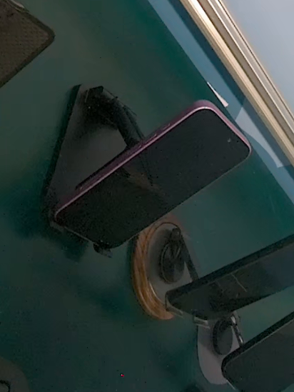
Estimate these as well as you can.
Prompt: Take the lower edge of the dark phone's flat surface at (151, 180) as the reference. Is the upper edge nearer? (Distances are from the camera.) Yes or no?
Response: yes

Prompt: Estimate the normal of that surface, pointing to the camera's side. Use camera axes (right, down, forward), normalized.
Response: x=0.14, y=0.77, z=-0.62

